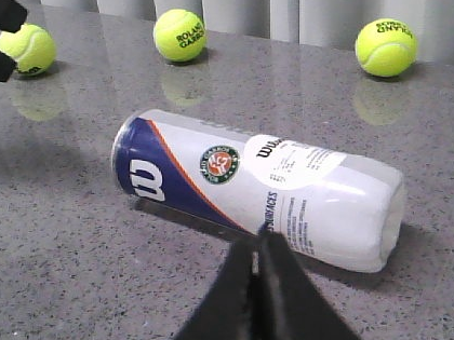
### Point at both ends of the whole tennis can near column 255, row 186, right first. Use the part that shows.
column 399, row 228 and column 114, row 145

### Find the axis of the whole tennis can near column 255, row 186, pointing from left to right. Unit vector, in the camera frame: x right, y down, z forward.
x=0.86, y=0.25, z=-0.45

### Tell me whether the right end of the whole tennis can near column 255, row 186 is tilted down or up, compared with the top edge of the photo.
Down

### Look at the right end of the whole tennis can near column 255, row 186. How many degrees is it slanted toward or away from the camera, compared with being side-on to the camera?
Toward the camera by 25°

